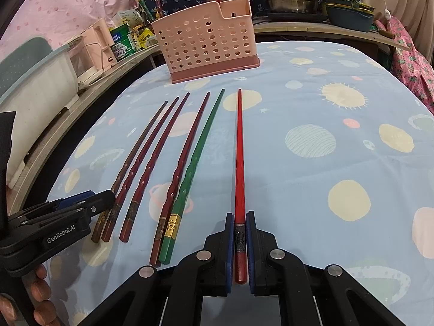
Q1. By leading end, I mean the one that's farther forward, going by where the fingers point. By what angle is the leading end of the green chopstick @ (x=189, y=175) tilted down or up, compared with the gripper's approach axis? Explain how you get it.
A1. Ends: upper (x=223, y=88); lower (x=163, y=263)
Axis, lower to upper (right, down, forward): [0.20, -0.75, 0.63]
Fingers: [0.12, -0.20, 0.97]
Result: Up by 37 degrees.

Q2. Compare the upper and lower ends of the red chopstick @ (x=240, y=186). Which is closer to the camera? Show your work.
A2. Ends: lower (x=240, y=284); upper (x=239, y=89)
Axis, upper to lower (right, down, forward): [-0.08, 0.70, -0.71]
Result: Lower.

